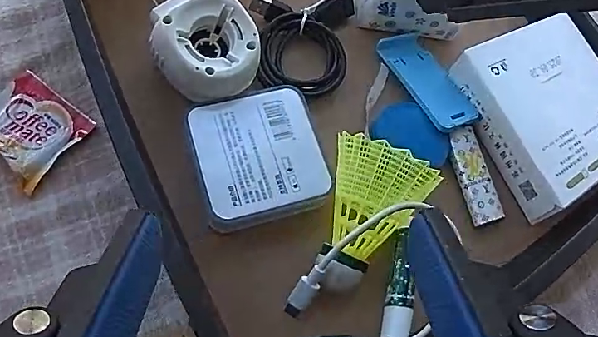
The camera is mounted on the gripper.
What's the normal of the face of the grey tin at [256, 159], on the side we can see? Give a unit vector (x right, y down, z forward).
[0.20, -0.36, -0.91]
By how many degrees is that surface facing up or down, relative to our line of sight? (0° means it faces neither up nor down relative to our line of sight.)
up by 22 degrees
